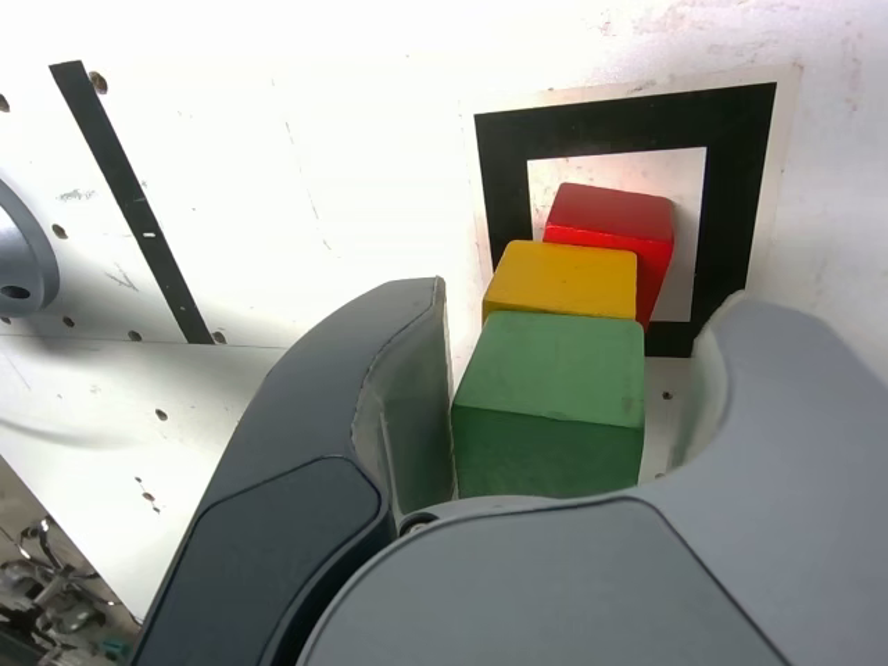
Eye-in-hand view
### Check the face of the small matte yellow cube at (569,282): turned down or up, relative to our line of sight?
Up.

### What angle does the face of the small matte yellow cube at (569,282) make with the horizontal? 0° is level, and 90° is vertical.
89 degrees.

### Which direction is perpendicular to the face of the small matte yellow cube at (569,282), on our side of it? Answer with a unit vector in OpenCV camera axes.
x=-0.05, y=-0.81, z=-0.58

